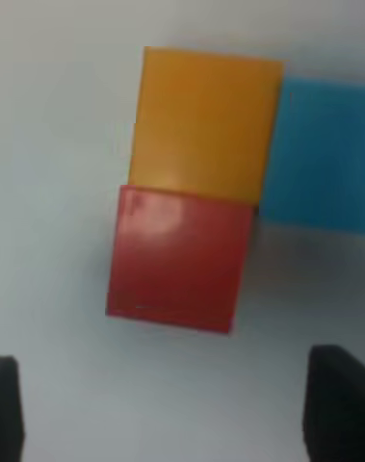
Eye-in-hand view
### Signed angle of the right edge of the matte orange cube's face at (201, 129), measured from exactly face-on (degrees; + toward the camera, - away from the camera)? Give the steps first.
Normal (right, down, forward): [-0.05, 0.11, -0.99]
Result: 1

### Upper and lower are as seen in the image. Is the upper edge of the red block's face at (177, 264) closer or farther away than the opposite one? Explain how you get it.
Normal (right, down, forward): [-0.04, 0.12, -0.99]
Result: closer

